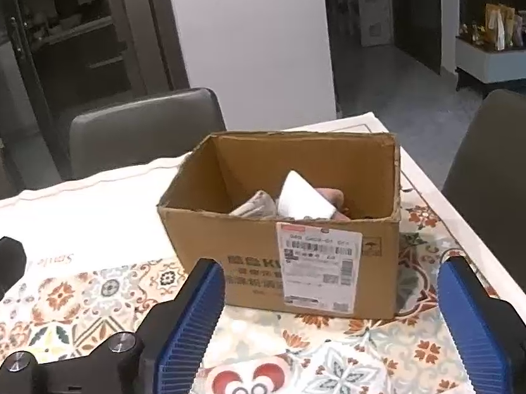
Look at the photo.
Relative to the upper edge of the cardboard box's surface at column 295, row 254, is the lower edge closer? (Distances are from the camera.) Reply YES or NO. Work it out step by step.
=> Normal (right, down, forward): x=-0.29, y=0.64, z=-0.72
Result: NO
